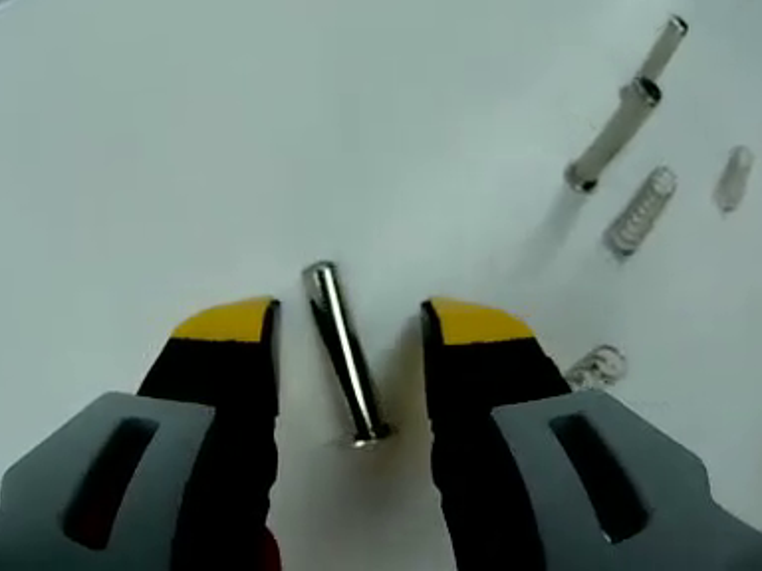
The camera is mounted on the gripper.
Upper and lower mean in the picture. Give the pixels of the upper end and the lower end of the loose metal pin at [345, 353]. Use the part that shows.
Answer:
[315, 262] and [377, 442]
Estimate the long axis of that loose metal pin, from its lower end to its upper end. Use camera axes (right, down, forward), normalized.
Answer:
x=-0.34, y=-0.92, z=0.20
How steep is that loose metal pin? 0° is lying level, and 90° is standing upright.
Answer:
1°
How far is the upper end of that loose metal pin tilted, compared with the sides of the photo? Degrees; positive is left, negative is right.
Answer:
19
